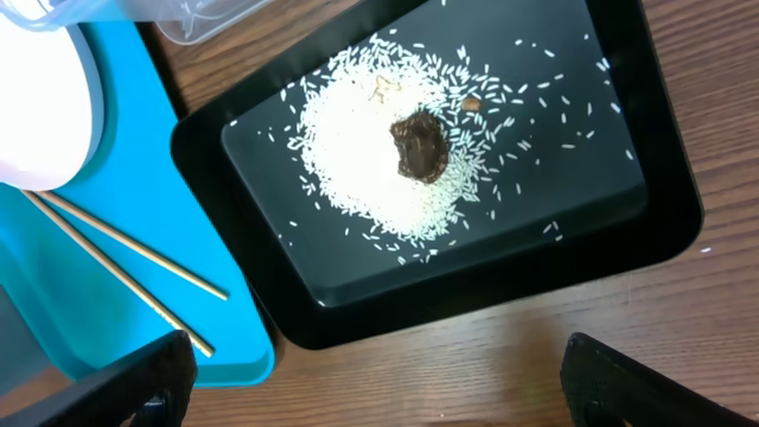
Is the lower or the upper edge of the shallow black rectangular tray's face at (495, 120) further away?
Lower

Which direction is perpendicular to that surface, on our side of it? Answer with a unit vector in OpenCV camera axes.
[-0.25, 0.38, -0.89]

